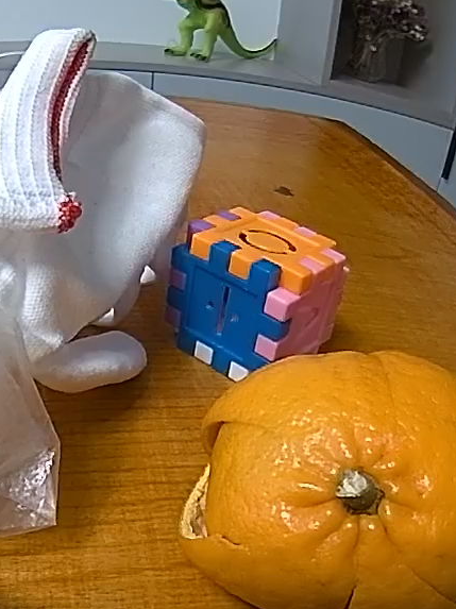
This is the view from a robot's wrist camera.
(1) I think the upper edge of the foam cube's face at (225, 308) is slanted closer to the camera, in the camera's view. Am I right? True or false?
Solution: True.
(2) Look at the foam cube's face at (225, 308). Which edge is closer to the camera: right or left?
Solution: Right.
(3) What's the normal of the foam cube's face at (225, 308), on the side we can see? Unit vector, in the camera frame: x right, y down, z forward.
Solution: [-0.55, 0.33, -0.77]
